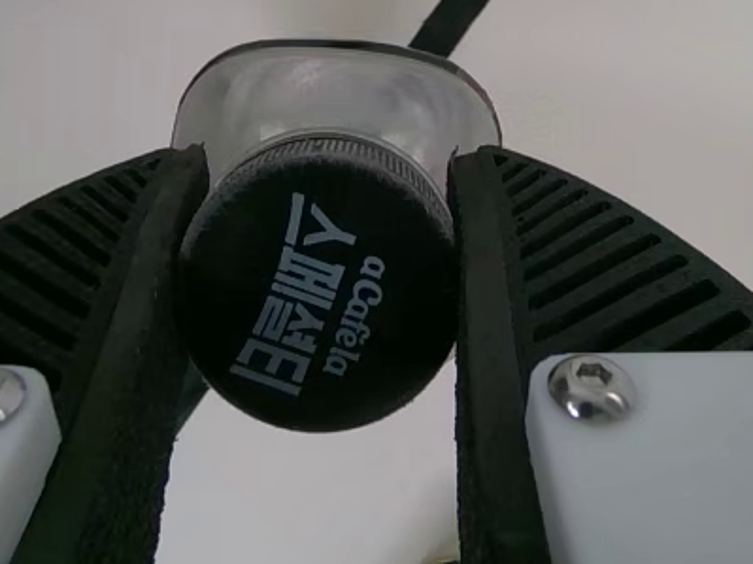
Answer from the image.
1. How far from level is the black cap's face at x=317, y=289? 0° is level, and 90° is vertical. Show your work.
Normal (right, down, forward): (0.00, 0.32, -0.95)
Up: (0.19, 0.18, -0.96)
Result: 14 degrees.
